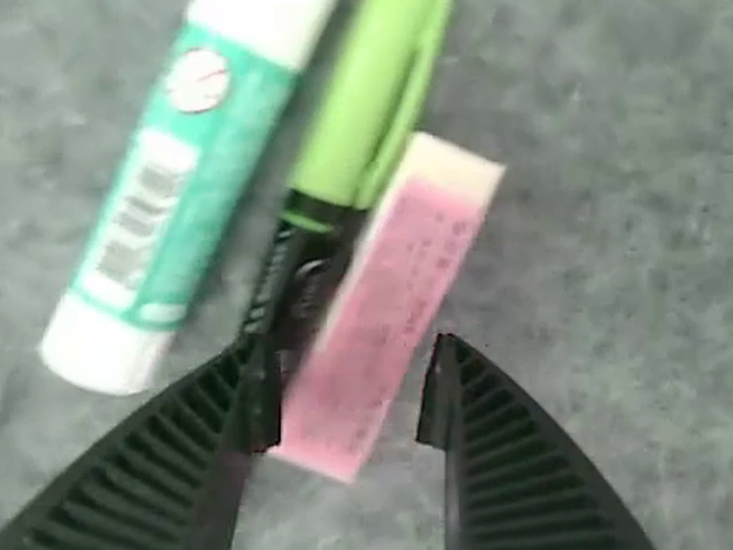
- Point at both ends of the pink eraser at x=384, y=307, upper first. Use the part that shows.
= x=460, y=147 and x=307, y=471
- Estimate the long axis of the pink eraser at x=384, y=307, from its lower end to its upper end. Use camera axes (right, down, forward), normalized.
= x=0.42, y=-0.90, z=-0.16
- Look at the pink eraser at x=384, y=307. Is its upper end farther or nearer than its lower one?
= nearer
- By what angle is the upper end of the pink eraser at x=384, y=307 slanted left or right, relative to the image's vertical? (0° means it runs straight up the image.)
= right by 25 deg
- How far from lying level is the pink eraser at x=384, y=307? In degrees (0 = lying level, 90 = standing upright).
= 1 deg
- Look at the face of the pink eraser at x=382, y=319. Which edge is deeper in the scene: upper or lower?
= the lower edge
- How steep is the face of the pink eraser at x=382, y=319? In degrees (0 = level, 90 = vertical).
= 1 deg
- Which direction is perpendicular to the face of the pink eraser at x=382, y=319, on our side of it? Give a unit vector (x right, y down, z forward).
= x=0.01, y=0.18, z=-0.98
